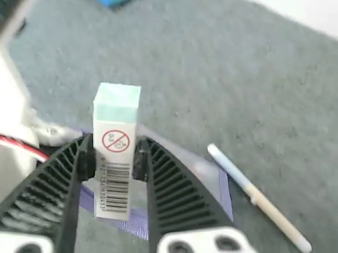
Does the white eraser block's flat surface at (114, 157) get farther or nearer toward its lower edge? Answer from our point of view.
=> Farther.
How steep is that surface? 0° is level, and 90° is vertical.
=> 65 degrees.
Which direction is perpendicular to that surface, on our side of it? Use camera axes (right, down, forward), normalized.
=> x=0.00, y=0.58, z=-0.81
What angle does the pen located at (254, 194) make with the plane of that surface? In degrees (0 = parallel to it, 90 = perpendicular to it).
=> 50 degrees.
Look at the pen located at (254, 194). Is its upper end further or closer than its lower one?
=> Further.
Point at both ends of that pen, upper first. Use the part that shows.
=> (208, 145) and (310, 252)
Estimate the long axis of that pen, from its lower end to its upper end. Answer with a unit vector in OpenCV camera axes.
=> x=-0.58, y=-0.67, z=0.46
